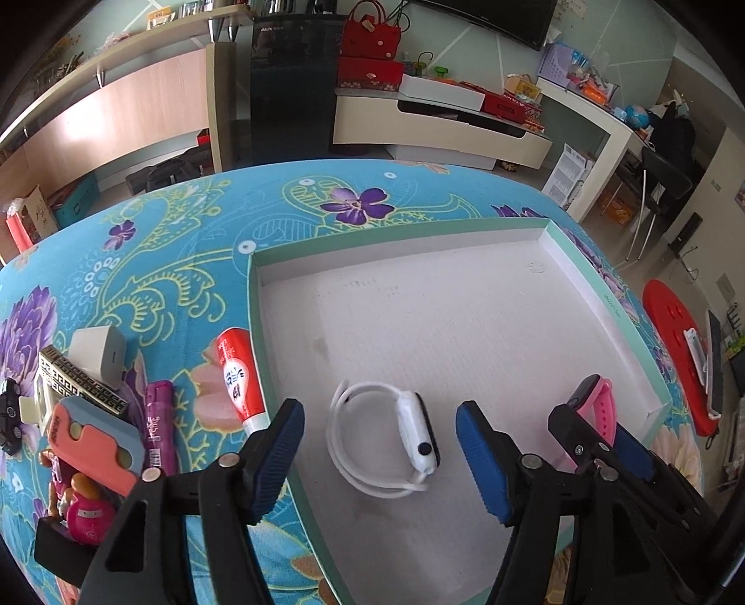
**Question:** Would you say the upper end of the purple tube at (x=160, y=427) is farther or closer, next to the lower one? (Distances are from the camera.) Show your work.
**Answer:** Ends: upper (x=160, y=379); lower (x=163, y=474)
Axis, lower to upper (right, down, forward): (-0.27, -0.78, 0.57)
Result: farther

